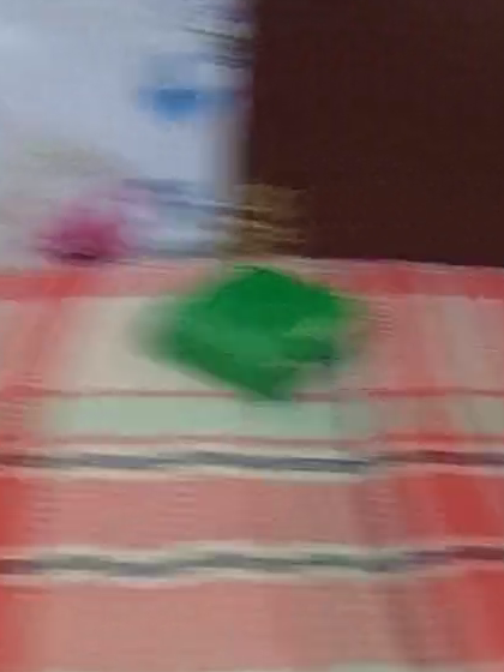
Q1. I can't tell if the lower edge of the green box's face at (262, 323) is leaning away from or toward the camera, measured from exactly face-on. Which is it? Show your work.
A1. Normal (right, down, forward): x=0.03, y=-0.86, z=-0.51
Result: toward

